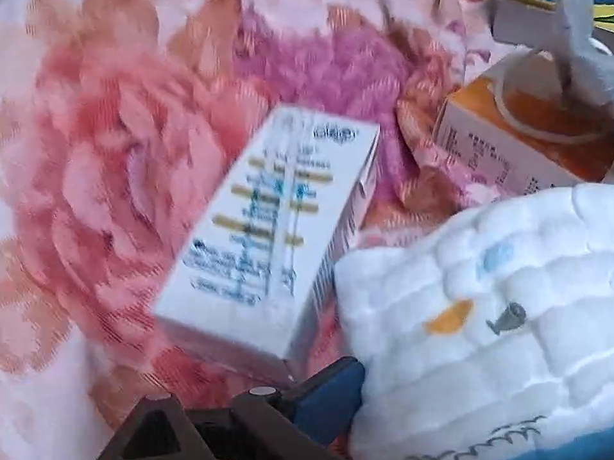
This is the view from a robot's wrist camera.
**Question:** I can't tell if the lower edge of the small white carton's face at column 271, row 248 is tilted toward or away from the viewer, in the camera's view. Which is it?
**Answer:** Toward.

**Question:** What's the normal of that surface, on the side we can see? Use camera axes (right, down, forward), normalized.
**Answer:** x=-0.06, y=-0.58, z=-0.81

